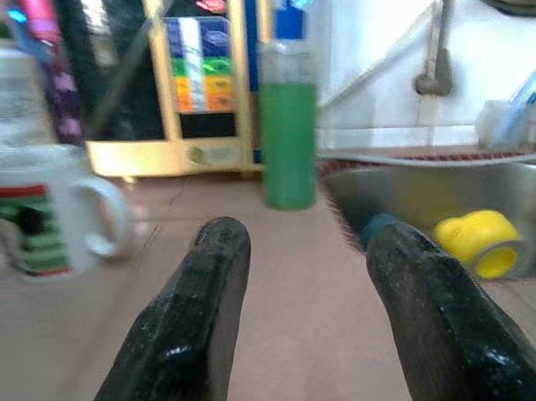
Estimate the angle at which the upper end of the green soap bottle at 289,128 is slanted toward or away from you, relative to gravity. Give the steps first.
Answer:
Ends: upper 286,40; lower 292,208
Axis, lower to upper (right, down, forward): x=-0.06, y=-0.92, z=-0.39
Up: x=-0.03, y=-0.92, z=-0.39
Result: 0 deg
